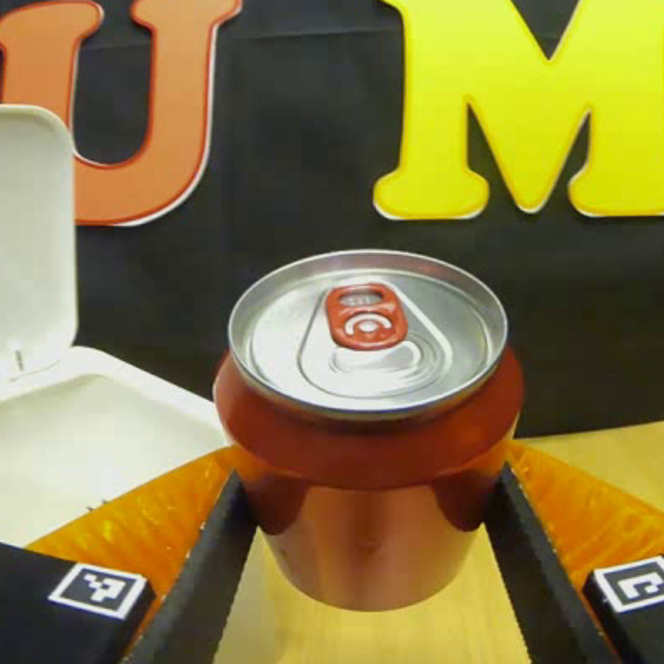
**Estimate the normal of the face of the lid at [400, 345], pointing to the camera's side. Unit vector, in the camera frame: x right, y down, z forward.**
[-0.05, -0.72, -0.69]

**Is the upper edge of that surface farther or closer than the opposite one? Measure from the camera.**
farther

